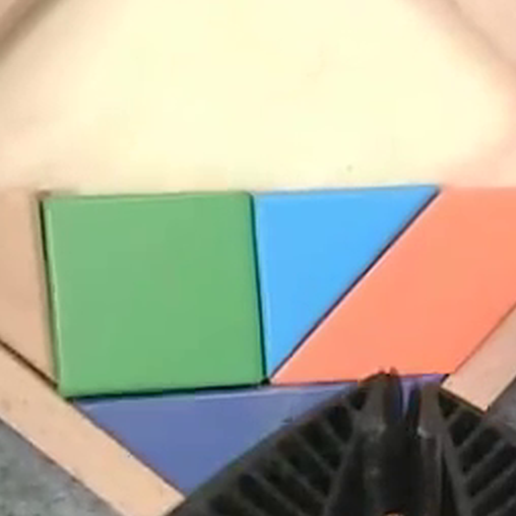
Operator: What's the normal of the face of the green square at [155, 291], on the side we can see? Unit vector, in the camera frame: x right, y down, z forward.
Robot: (-0.08, 0.06, -1.00)
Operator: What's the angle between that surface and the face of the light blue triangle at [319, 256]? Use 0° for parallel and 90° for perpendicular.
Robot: 1°.
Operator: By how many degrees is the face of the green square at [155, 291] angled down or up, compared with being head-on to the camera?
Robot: 5° down.
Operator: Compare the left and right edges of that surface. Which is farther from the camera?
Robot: Left.
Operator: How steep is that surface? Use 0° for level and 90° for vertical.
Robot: 1°.
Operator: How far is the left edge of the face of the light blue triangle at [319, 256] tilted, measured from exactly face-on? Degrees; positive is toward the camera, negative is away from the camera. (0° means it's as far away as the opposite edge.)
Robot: 0
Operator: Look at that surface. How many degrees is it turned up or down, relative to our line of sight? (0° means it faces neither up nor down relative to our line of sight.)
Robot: 2° down.
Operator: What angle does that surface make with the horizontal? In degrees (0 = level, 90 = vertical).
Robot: 1°.
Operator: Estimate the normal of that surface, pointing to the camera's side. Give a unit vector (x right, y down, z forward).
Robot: (-0.07, 0.04, -1.00)
